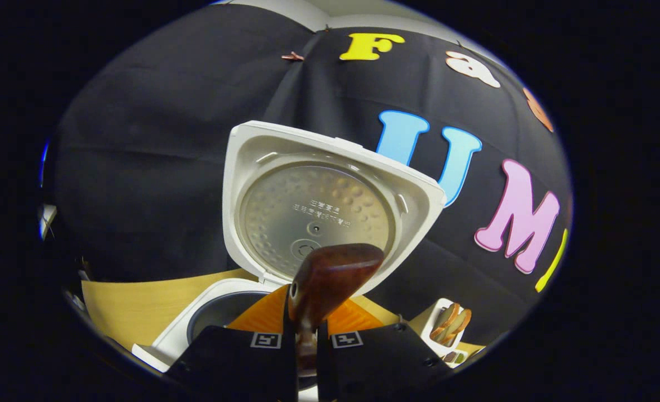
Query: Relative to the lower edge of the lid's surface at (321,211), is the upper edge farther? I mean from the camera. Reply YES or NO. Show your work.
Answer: Normal (right, down, forward): (-0.07, 0.39, -0.92)
Result: NO
